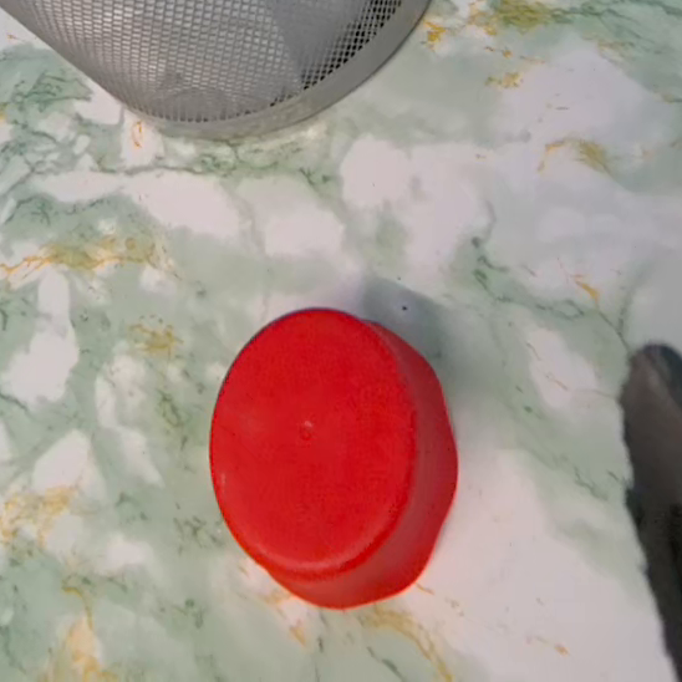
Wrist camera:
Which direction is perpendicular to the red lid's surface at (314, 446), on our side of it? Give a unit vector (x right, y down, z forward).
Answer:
[-0.29, -0.21, -0.93]
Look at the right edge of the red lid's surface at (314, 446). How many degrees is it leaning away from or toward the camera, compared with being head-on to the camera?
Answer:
toward the camera by 19°
